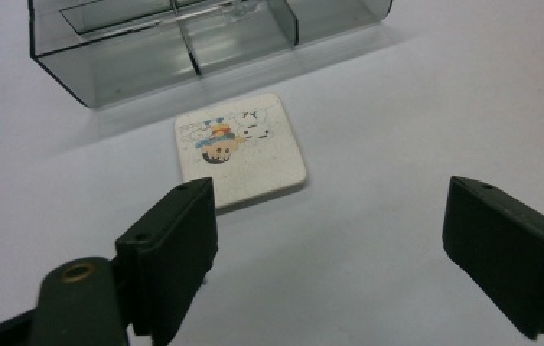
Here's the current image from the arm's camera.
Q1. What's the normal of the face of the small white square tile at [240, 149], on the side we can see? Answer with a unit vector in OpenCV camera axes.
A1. (-0.08, -0.42, -0.90)

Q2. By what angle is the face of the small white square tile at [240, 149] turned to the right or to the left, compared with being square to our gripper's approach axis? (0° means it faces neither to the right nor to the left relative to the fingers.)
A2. 1 degree right.

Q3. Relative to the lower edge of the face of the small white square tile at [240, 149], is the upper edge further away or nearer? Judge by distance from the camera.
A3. Further away.

